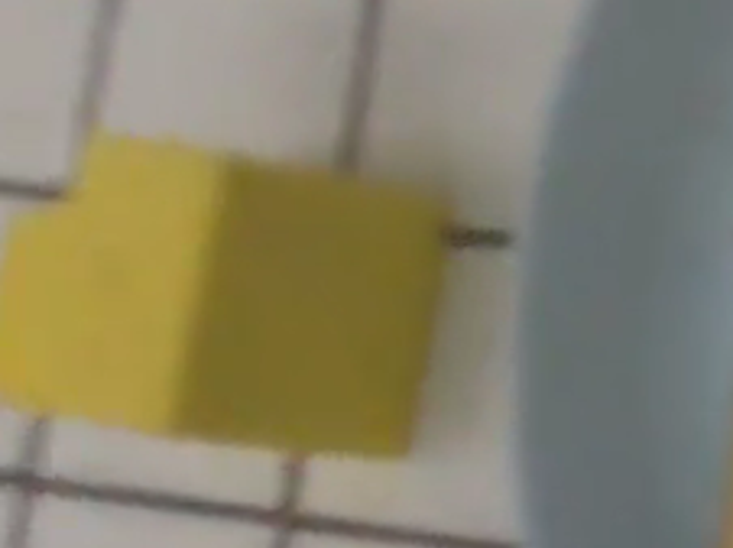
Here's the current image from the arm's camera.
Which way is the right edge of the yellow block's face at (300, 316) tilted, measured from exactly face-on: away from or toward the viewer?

Away

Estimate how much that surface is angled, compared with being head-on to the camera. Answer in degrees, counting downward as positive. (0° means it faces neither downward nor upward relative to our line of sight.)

8

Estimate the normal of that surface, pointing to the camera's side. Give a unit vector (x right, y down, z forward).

x=0.60, y=0.11, z=-0.79

